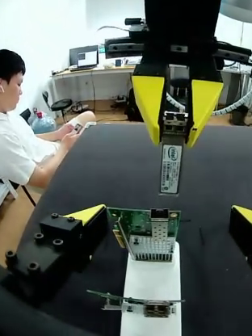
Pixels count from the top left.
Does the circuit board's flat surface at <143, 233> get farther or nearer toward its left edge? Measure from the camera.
farther
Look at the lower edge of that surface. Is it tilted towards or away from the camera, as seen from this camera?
away from the camera
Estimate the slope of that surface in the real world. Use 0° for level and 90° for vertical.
85°
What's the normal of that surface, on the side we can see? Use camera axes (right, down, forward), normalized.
x=-0.24, y=0.60, z=-0.77
